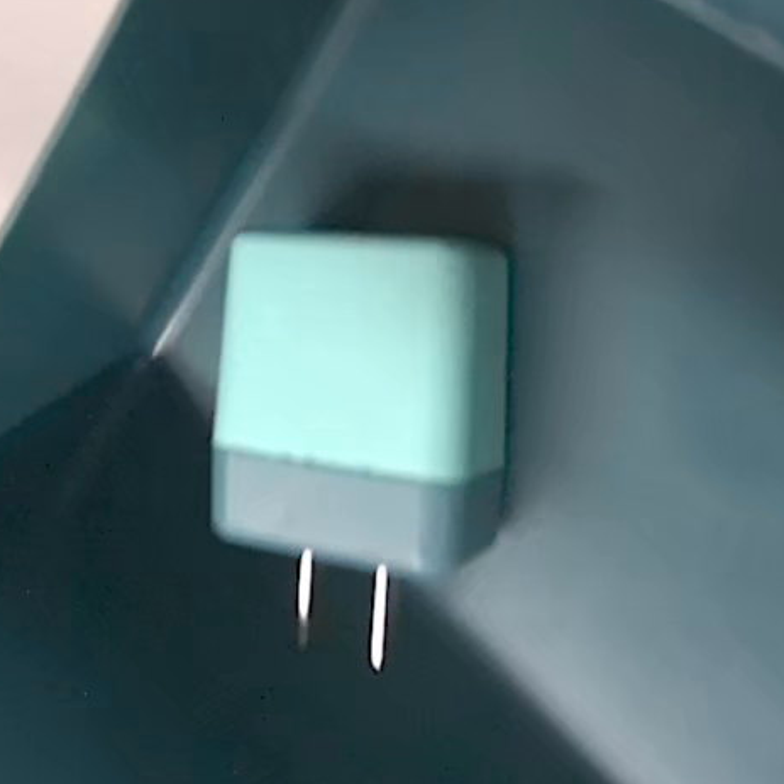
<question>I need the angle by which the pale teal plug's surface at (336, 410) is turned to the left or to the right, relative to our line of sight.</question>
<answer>18° to the left</answer>
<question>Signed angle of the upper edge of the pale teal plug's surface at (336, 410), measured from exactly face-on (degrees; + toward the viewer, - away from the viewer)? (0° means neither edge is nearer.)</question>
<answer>2</answer>
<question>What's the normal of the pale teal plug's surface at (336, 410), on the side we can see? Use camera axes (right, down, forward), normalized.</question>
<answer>x=-0.27, y=0.03, z=-0.96</answer>
